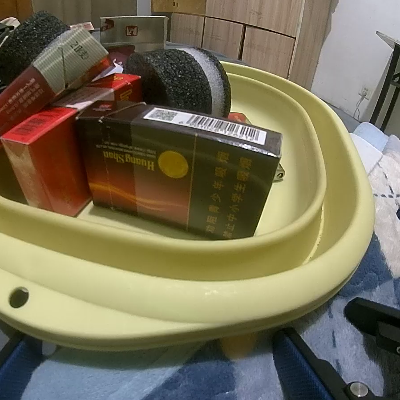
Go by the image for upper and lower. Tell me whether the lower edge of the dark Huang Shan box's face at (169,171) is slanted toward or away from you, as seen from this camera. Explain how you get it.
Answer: Normal (right, down, forward): x=-0.27, y=0.56, z=-0.78
Result: Away
